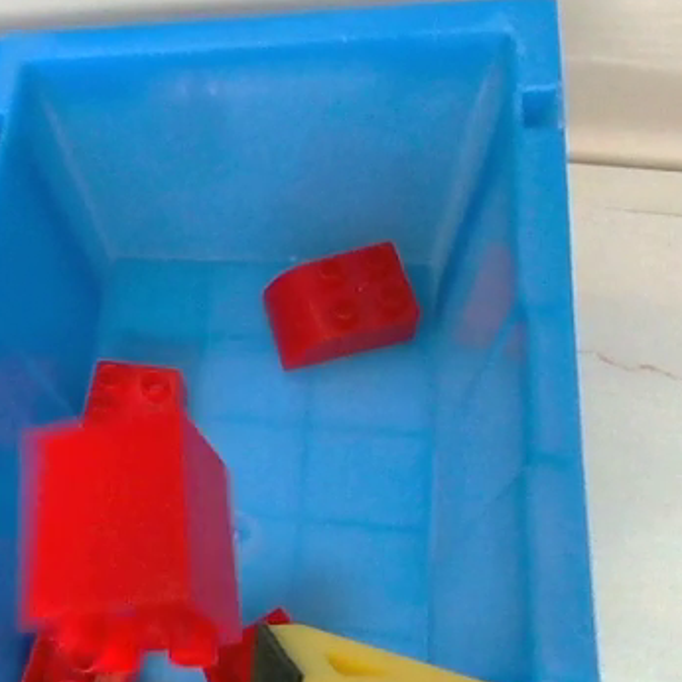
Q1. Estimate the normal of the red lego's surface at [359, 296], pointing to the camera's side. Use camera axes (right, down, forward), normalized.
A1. x=0.00, y=-0.38, z=-0.92

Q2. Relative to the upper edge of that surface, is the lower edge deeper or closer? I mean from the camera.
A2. closer

